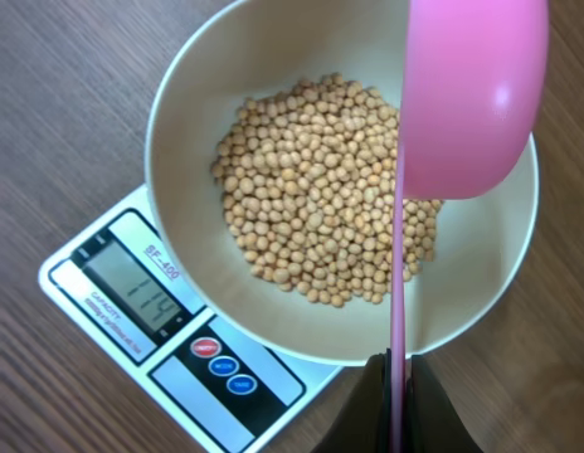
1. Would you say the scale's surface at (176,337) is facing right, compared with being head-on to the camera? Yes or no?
No.
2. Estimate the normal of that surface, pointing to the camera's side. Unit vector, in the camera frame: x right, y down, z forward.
x=-0.08, y=-0.02, z=-1.00
